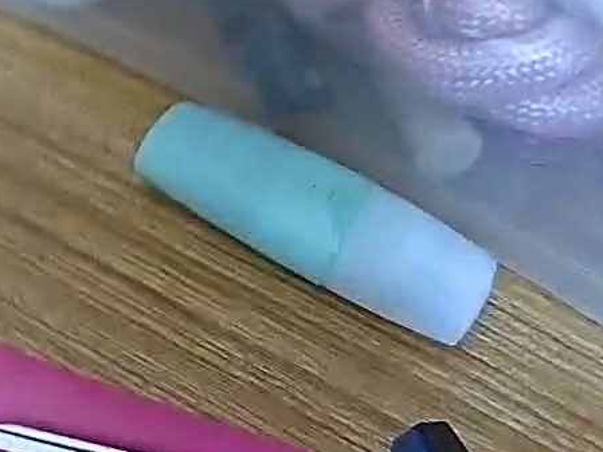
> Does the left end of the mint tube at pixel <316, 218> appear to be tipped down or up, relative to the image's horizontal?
up
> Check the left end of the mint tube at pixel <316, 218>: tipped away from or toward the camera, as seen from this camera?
away
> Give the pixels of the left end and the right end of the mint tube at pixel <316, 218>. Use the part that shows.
<145, 129> and <484, 309>
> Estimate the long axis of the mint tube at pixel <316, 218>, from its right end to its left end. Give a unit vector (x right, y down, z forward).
(-0.87, -0.46, 0.20)
